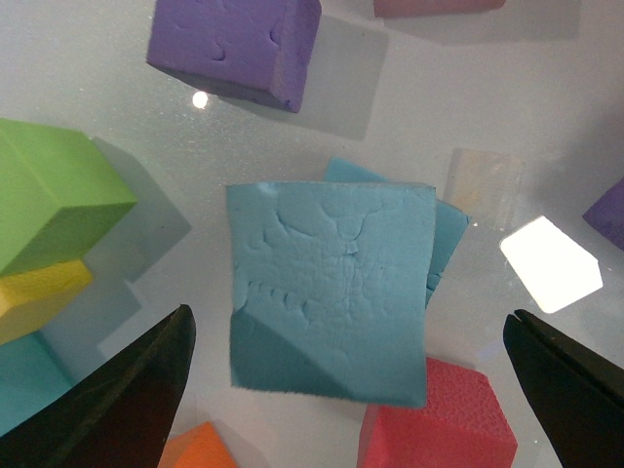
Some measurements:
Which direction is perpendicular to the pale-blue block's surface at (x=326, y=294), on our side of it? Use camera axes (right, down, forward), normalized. [-0.18, 0.09, -0.98]
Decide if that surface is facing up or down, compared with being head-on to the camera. Down
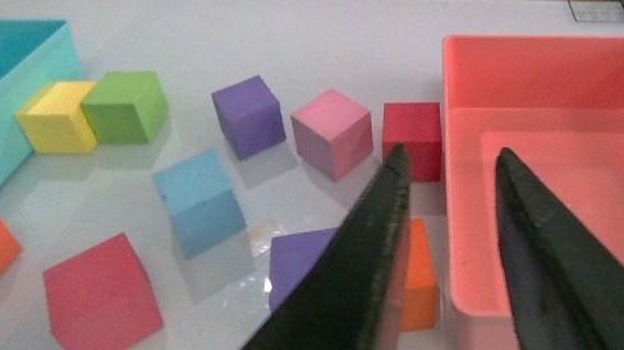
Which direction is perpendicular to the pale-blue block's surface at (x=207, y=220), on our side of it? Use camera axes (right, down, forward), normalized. [0.48, 0.59, -0.65]
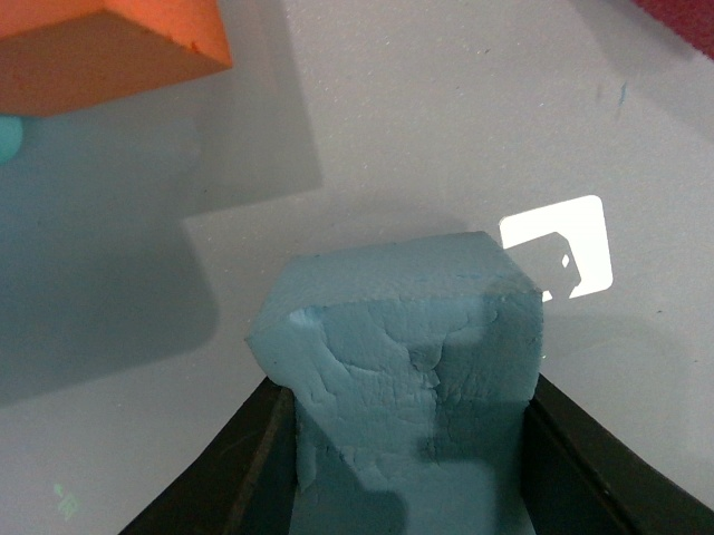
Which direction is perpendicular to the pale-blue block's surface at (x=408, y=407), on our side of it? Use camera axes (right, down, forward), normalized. [-0.06, 0.24, -0.97]
